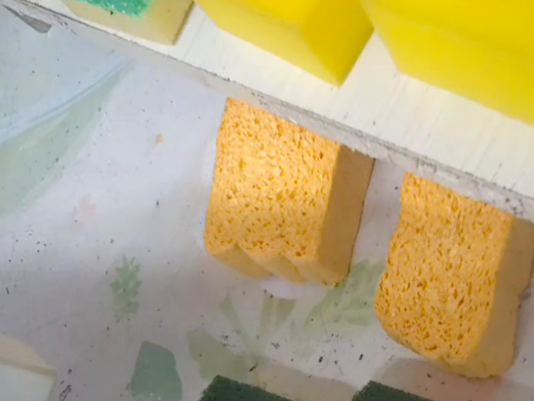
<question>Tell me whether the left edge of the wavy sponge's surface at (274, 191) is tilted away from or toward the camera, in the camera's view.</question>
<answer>Away.</answer>
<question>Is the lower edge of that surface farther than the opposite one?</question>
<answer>No.</answer>
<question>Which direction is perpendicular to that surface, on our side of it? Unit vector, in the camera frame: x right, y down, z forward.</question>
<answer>(-0.53, -0.44, -0.72)</answer>
